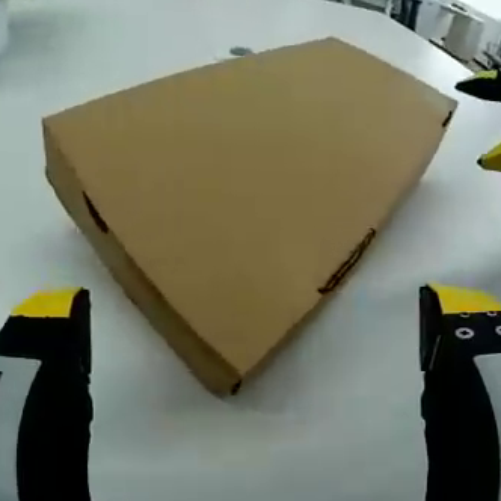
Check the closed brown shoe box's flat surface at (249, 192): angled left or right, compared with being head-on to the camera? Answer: right
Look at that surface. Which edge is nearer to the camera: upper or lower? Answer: the lower edge
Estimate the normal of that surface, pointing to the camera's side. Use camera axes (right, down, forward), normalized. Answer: (0.16, -0.52, -0.84)
